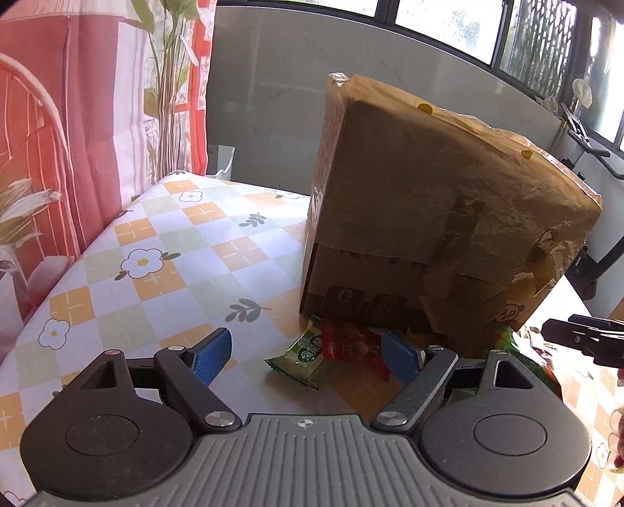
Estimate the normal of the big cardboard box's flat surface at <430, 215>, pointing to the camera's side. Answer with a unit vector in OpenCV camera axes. (-0.07, 0.62, -0.78)
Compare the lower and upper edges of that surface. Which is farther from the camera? Lower.
